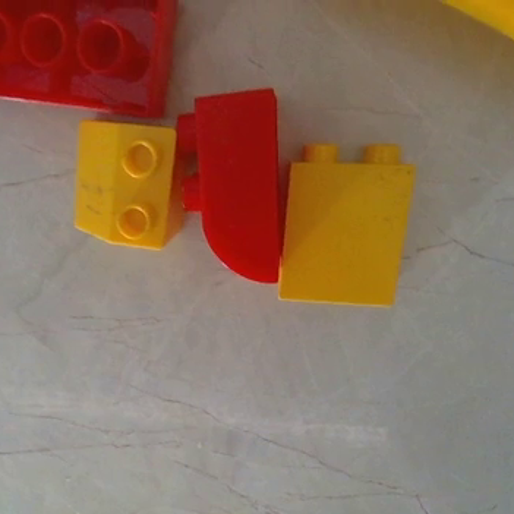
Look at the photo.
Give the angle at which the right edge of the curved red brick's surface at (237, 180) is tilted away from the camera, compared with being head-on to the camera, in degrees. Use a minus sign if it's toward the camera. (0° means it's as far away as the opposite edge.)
-4
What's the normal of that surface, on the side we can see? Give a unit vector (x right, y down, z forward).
[-0.03, 0.20, -0.98]
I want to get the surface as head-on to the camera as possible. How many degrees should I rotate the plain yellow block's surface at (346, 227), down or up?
Turn it 9 degrees up
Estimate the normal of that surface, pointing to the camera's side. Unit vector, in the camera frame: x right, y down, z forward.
[-0.01, 0.20, -0.98]
